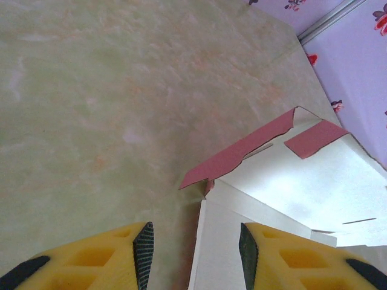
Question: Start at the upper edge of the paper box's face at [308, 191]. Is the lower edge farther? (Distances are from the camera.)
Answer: yes

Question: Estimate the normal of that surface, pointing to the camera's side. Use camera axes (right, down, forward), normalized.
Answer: (-0.20, 0.80, -0.56)

